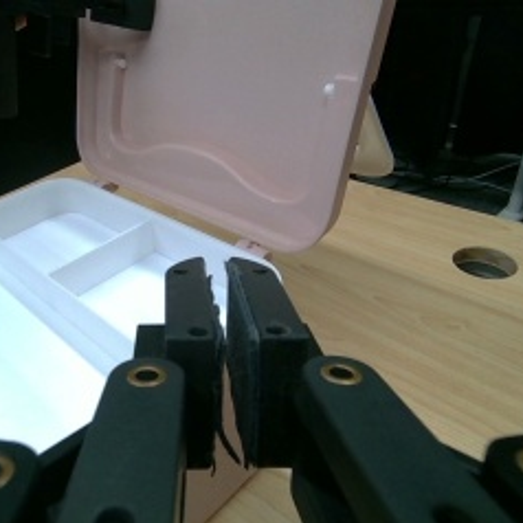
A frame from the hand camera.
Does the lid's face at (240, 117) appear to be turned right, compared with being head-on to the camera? No
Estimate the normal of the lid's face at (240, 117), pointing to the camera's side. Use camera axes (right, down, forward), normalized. (-0.53, 0.25, -0.81)
